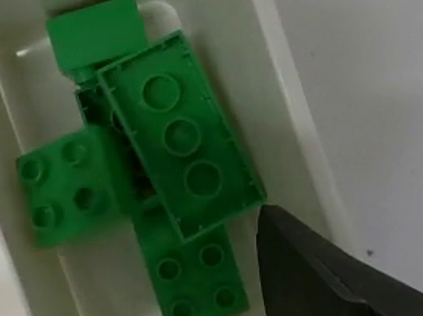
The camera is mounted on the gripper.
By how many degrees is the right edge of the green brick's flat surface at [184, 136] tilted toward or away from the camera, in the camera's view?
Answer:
8 deg away
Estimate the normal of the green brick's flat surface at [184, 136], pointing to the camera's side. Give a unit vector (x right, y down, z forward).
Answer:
(0.19, 0.01, -0.98)
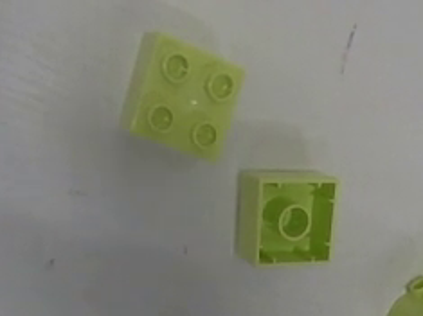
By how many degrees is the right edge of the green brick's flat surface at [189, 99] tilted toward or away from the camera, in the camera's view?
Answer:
18 deg away
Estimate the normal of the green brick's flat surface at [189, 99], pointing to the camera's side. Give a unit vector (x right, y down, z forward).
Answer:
(0.34, 0.13, -0.93)
